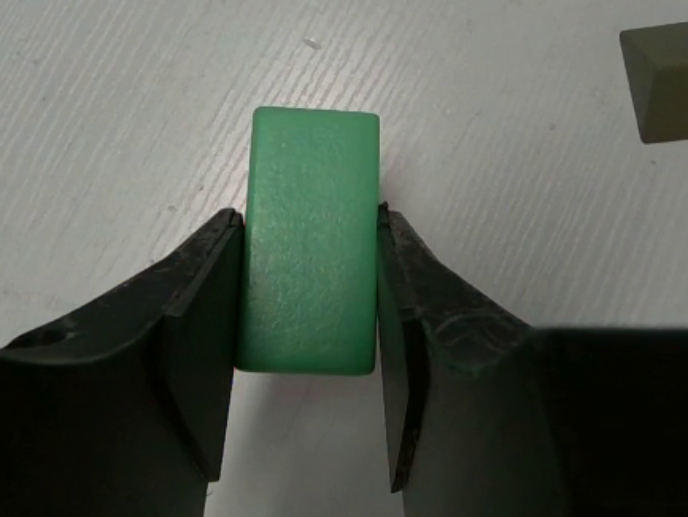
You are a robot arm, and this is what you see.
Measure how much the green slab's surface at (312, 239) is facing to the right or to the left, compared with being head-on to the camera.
2 degrees right
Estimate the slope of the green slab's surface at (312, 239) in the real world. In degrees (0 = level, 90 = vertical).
10 degrees
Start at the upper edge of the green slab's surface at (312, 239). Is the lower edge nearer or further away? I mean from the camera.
nearer
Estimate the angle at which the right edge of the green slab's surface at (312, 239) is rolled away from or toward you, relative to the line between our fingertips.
4 degrees away
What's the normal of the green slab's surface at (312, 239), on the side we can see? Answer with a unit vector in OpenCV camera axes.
(0.08, -0.14, -0.99)
